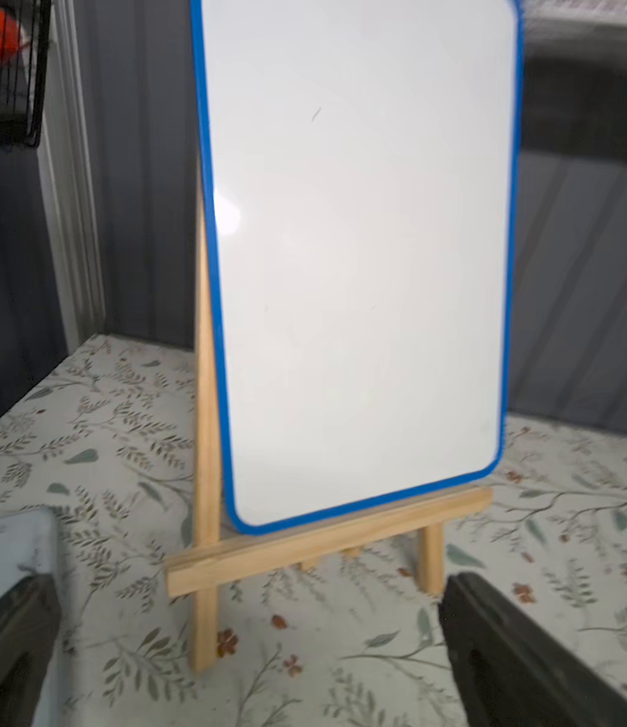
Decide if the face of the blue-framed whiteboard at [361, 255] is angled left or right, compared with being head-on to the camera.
Right

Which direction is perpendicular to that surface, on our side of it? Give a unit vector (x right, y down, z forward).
[0.46, 0.14, -0.88]

